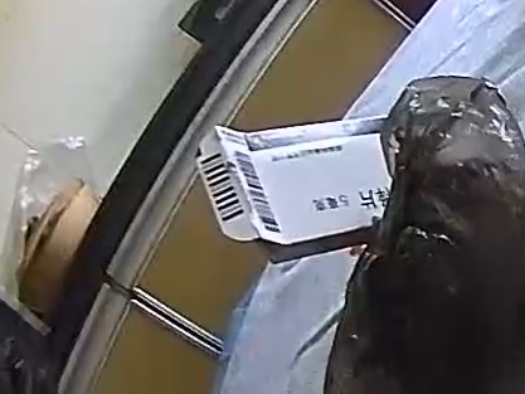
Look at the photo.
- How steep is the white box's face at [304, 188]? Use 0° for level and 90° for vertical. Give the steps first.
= Normal (right, down, forward): [0.12, -0.62, -0.77]
Up: [-0.84, -0.53, -0.11]
Result: 72 degrees.
